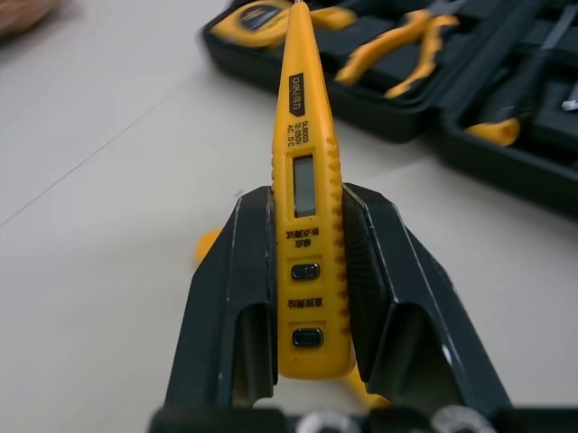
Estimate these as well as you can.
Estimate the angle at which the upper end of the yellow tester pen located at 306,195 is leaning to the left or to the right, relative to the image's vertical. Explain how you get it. Ends: upper 299,3; lower 312,378
Result: To the left by 2 degrees.
